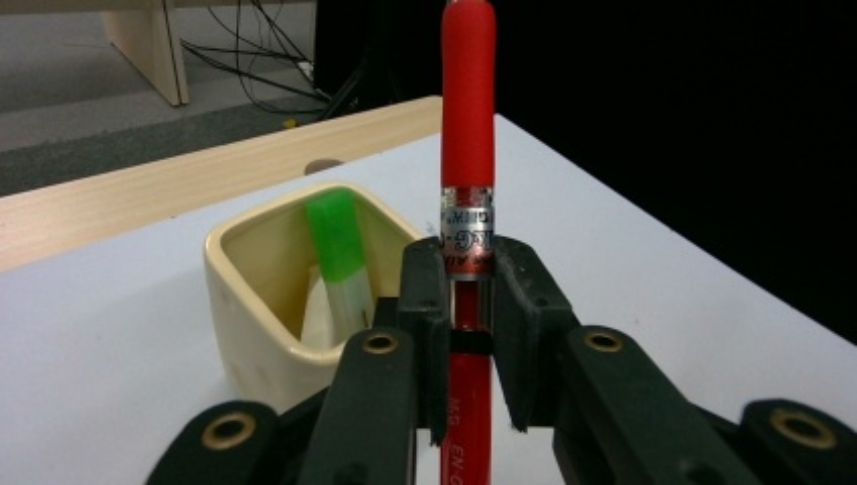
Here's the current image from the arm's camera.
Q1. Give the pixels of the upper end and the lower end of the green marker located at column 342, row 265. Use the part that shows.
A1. column 327, row 191 and column 357, row 339

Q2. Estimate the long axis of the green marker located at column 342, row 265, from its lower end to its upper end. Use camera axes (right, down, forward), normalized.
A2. x=-0.13, y=-0.95, z=-0.28

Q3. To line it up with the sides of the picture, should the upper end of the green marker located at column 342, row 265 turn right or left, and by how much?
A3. turn it right by 11 deg

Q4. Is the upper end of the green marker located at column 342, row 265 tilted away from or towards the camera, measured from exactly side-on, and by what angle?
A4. towards by 18 deg

